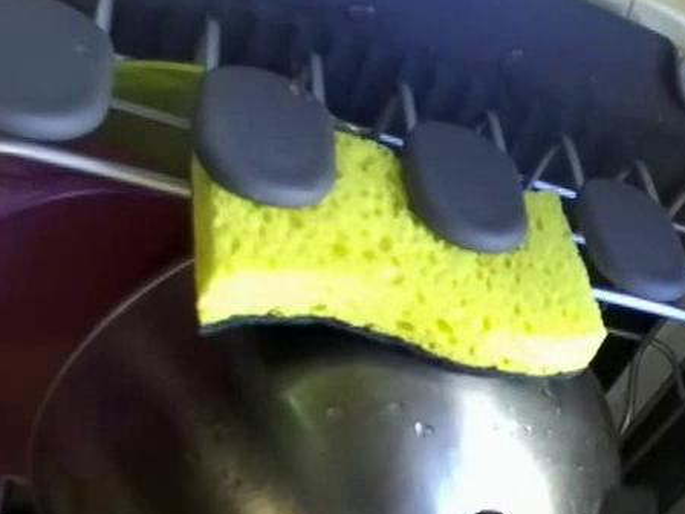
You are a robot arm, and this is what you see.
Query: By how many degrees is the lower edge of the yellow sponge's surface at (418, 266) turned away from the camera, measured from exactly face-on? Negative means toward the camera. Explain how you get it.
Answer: Normal (right, down, forward): [0.28, -0.70, -0.66]
Result: -47
